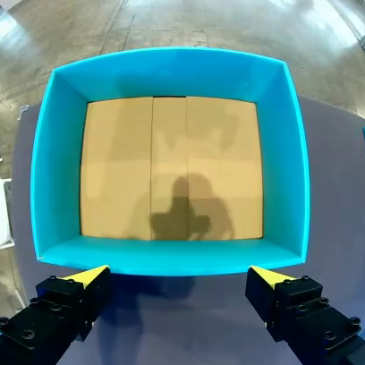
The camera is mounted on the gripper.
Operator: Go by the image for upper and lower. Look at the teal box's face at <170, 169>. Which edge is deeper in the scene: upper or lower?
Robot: The upper edge
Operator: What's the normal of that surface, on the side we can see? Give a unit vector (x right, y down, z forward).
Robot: x=0.02, y=-0.07, z=-1.00
